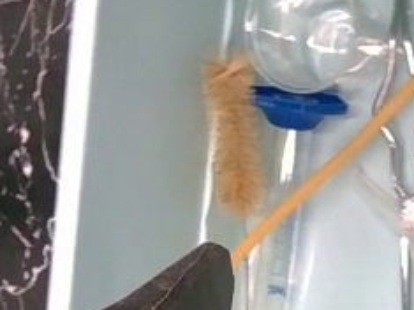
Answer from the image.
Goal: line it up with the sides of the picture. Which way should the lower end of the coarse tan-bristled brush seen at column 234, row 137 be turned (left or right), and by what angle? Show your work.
Ends: lower column 244, row 217; upper column 224, row 57
Result: Turn it 7 deg left
